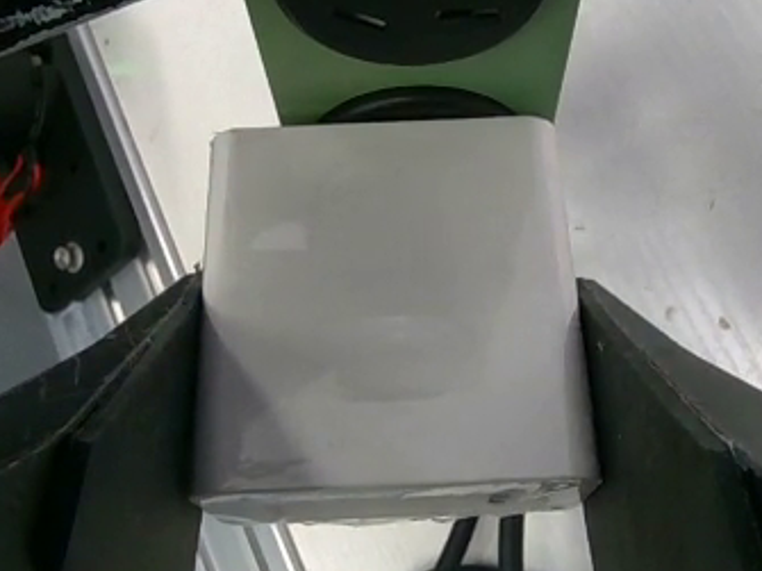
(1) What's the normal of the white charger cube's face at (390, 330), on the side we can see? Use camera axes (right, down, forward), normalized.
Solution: x=-0.05, y=-0.33, z=-0.94
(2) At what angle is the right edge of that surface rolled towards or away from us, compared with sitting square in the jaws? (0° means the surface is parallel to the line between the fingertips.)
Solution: Towards us by 1 deg
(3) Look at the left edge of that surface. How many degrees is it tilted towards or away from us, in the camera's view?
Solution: Away from us by 3 deg
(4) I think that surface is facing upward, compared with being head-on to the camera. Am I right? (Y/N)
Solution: Y
